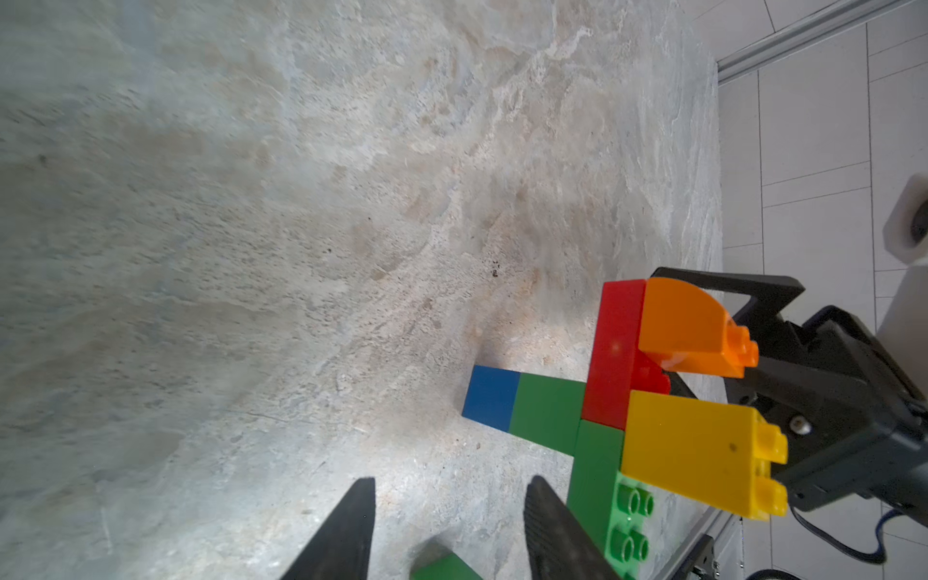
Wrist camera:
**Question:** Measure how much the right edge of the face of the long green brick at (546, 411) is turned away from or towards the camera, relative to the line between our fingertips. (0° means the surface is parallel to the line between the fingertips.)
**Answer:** towards the camera by 52°

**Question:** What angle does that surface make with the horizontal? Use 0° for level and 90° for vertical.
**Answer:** 89°

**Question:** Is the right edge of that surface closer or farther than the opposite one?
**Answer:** closer

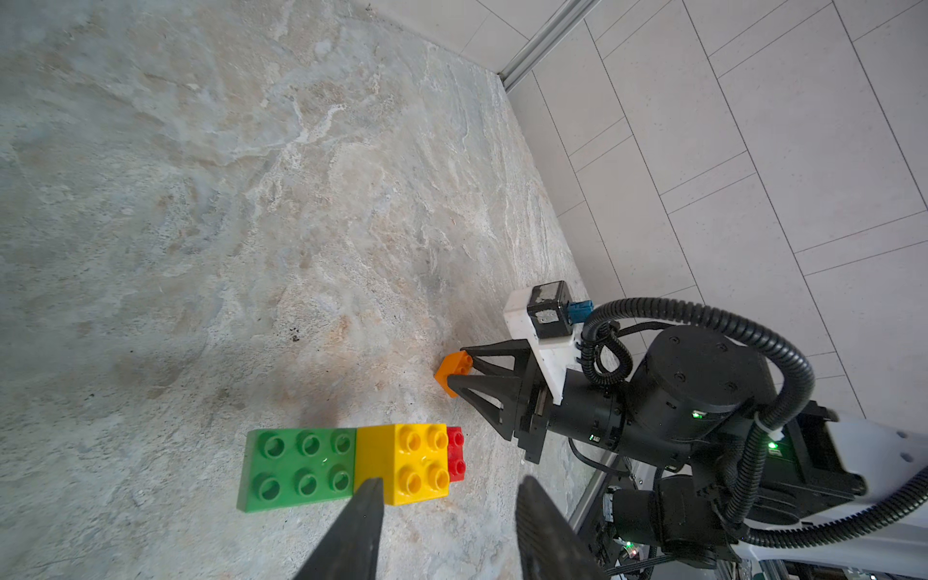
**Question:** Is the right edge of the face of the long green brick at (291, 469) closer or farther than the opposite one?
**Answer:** farther

